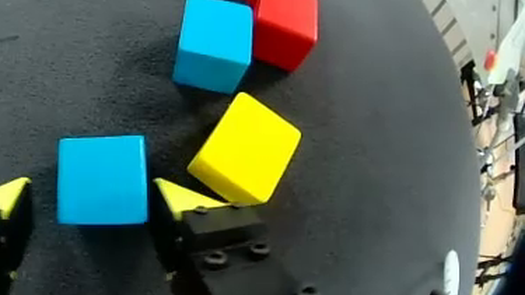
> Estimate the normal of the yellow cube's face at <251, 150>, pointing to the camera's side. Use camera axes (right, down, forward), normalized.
(0.35, -0.21, -0.91)
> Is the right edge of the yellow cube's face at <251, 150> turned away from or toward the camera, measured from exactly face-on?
Away from the camera
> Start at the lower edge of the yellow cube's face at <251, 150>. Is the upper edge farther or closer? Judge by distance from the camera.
Farther
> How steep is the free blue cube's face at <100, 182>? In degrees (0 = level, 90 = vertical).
1°
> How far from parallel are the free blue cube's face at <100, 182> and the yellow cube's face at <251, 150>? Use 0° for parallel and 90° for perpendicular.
2°
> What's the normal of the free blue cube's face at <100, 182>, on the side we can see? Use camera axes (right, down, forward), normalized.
(0.39, -0.21, -0.90)
